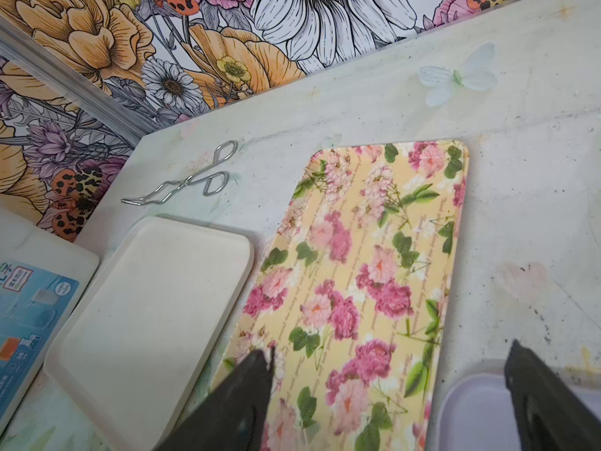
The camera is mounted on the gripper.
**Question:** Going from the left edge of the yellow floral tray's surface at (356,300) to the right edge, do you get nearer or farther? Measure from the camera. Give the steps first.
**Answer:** Normal (right, down, forward): (-0.59, -0.46, -0.66)
Result: Nearer.

